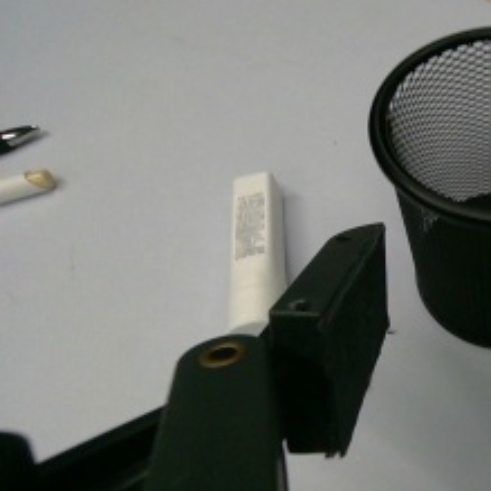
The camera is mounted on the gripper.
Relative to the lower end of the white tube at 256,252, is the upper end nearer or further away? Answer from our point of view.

Further away.

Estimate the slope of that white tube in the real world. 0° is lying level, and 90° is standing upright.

4°.

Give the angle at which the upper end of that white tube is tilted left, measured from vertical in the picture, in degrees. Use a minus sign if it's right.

-3

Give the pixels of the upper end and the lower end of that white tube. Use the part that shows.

260,173 and 252,333

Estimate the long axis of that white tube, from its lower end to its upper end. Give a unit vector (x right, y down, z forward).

x=0.04, y=-0.77, z=0.63

